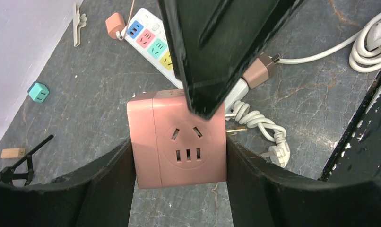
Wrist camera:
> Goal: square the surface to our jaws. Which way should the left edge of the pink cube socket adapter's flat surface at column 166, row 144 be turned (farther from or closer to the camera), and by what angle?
Turn it farther from the camera by 2°
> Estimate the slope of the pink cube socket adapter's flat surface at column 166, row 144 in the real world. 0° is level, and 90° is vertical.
34°
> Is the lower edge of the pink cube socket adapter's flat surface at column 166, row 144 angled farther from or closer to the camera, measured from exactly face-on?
Farther
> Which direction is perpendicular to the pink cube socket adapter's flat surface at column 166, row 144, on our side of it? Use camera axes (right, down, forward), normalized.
x=0.07, y=0.16, z=-0.98
